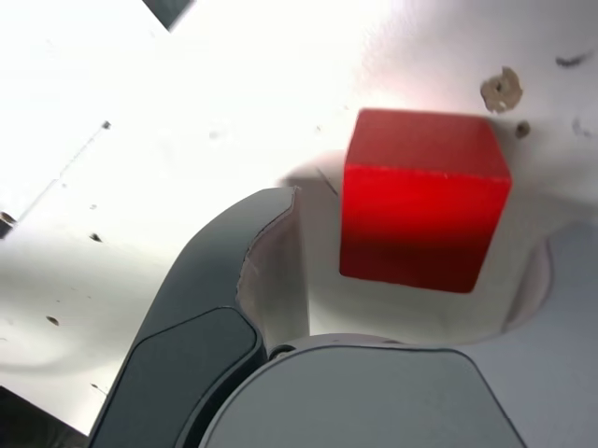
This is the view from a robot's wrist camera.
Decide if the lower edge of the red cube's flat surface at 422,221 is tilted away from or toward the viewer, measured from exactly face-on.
Away

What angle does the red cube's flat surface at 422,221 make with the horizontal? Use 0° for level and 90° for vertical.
4 degrees

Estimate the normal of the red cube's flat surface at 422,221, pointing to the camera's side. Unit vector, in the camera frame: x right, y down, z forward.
[-0.24, 0.55, -0.80]

